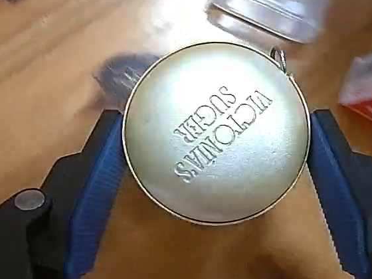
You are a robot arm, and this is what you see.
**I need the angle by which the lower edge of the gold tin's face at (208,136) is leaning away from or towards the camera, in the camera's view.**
6 degrees towards the camera

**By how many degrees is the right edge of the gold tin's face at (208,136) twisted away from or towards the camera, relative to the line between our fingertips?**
1 degree away from the camera

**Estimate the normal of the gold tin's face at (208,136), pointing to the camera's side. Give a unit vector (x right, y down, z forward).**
x=-0.04, y=-0.09, z=-0.99

